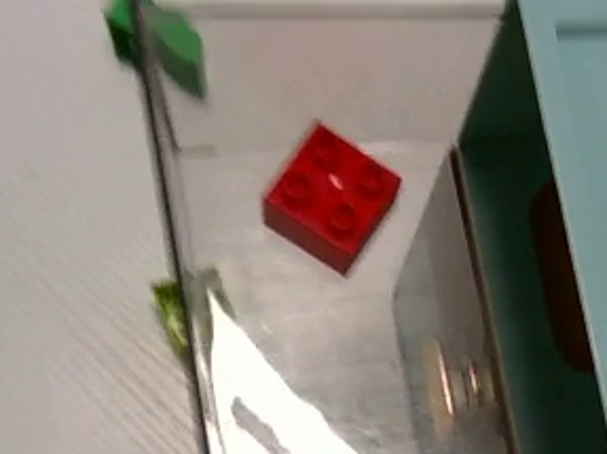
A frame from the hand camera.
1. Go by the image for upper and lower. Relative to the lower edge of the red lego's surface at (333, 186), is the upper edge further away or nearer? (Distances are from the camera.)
Further away.
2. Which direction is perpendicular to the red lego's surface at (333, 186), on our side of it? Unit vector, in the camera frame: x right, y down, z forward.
[0.04, -0.31, -0.95]
